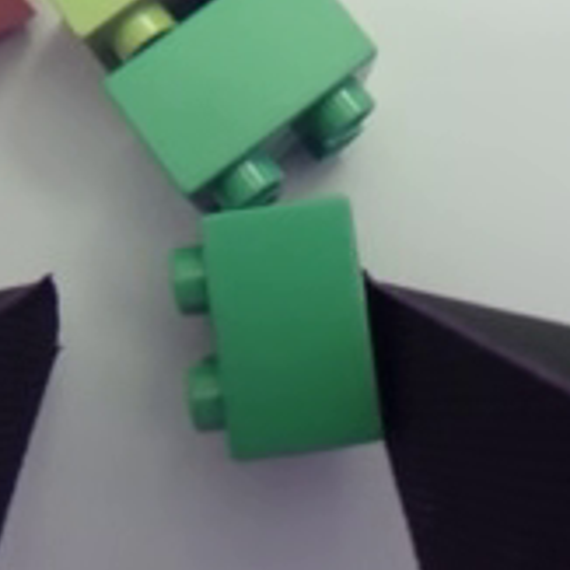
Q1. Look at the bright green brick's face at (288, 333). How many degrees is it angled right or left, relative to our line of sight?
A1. Right by 4°

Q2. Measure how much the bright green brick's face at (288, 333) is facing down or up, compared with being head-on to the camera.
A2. Down by 8°

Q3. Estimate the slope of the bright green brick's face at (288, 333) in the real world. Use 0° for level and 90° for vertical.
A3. 5°

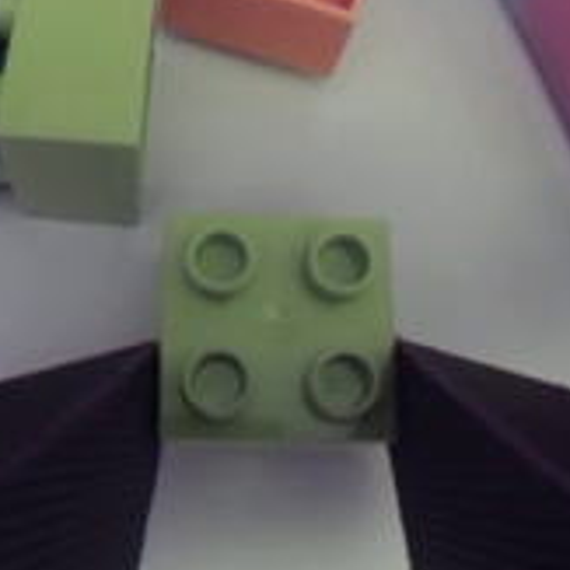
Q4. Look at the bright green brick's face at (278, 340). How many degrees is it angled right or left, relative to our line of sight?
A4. Right by 1°

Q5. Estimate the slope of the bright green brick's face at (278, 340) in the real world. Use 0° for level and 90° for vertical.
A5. 10°

